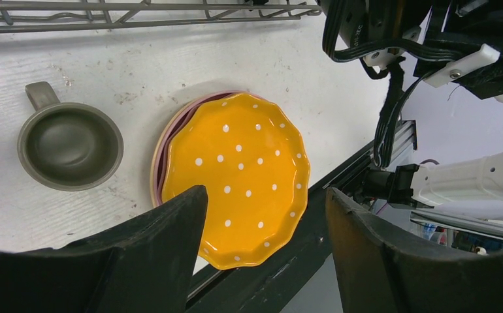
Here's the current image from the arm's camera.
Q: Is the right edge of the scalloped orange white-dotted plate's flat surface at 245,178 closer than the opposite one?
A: no
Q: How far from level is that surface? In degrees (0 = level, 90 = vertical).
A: 6 deg
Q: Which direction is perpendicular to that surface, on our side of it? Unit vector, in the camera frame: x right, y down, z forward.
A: [0.58, 0.00, -0.81]
